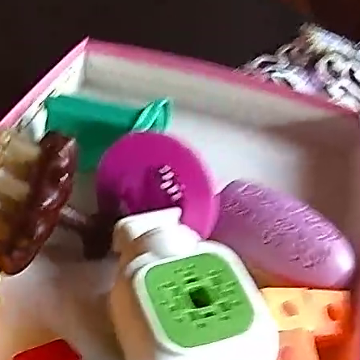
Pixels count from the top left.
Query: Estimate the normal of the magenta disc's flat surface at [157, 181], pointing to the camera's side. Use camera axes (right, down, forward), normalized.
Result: [-0.29, 0.02, -0.96]
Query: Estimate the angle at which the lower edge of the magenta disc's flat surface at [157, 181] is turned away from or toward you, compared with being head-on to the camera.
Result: away by 2°
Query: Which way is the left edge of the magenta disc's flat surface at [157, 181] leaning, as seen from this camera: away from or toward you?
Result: away
